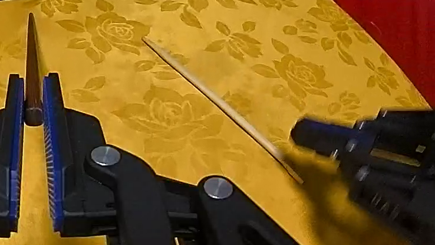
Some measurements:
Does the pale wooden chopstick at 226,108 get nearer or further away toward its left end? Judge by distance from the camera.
Further away

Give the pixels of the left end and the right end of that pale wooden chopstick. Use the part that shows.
143,37 and 305,180

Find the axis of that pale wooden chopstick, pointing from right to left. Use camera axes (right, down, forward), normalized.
[-0.74, -0.65, 0.18]

